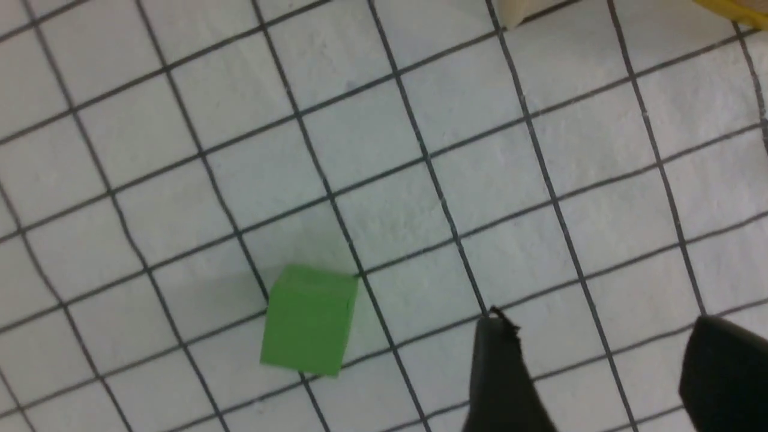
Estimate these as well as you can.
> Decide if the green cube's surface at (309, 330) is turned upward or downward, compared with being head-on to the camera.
down
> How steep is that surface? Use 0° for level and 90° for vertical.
0°
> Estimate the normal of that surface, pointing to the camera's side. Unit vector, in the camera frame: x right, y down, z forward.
x=-0.05, y=0.17, z=-0.99
